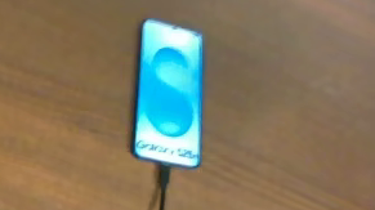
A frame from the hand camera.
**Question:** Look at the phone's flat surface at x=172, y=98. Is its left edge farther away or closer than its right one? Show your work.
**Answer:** Normal (right, down, forward): [0.56, -0.29, -0.78]
Result: Closer

